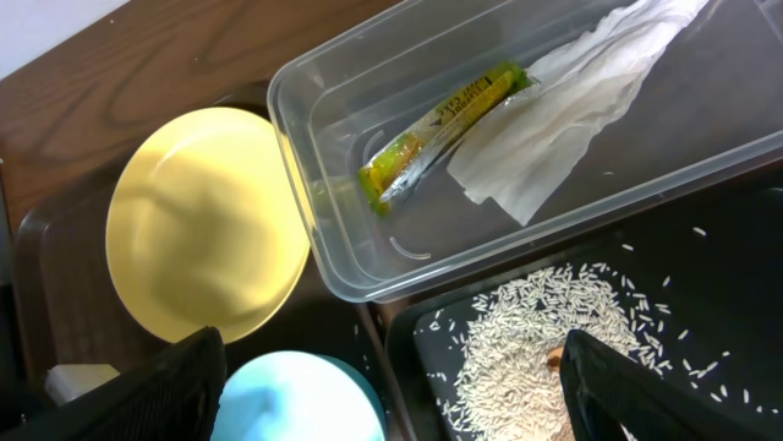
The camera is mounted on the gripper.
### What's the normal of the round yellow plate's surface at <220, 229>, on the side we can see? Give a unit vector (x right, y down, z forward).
x=-0.24, y=-0.11, z=-0.97

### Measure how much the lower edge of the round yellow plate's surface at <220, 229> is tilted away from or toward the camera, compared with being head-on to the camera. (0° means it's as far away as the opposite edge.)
6 degrees toward the camera

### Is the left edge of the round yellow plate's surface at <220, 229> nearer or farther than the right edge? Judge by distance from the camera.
farther

